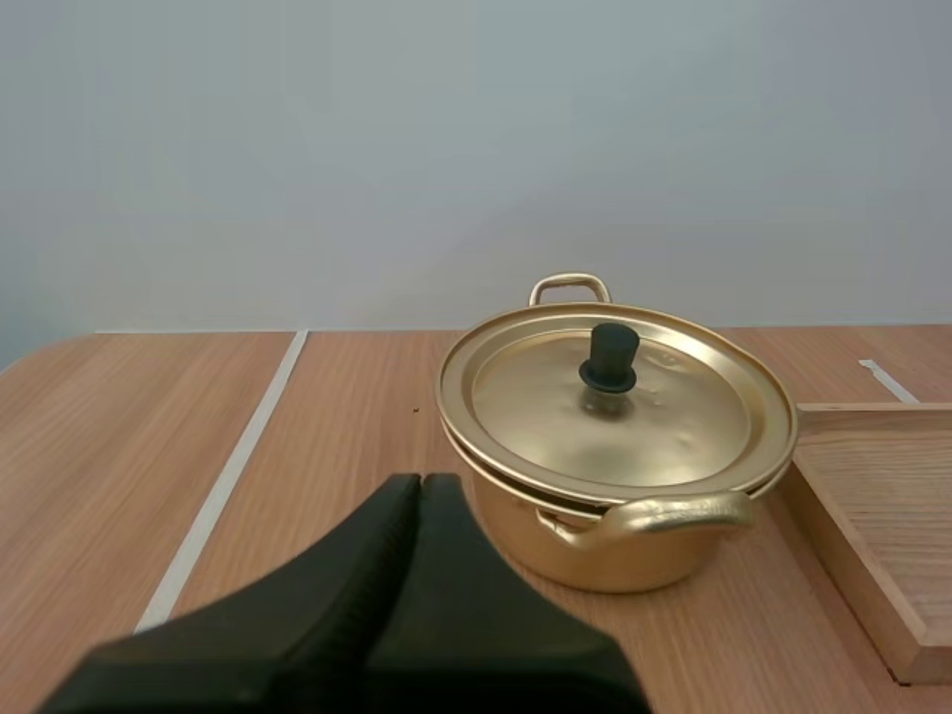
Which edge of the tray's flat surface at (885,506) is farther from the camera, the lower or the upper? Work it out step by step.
Normal (right, down, forward): (-0.02, -0.86, -0.51)
Result: Upper
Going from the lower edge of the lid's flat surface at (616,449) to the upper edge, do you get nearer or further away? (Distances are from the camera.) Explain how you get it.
Normal (right, down, forward): (0.00, -0.86, -0.51)
Result: Further away
